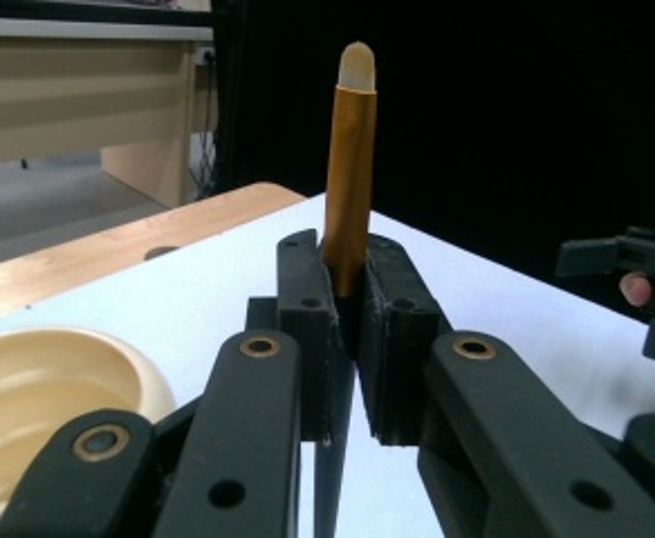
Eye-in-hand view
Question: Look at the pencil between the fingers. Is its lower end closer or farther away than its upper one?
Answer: Farther away

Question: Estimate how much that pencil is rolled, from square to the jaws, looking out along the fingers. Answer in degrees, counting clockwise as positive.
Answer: 2

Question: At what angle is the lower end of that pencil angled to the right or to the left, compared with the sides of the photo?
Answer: 4 deg to the left

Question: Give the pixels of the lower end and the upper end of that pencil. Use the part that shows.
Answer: [341, 297] and [360, 43]

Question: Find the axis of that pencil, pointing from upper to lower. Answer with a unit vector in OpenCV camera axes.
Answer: [-0.06, 0.94, 0.33]

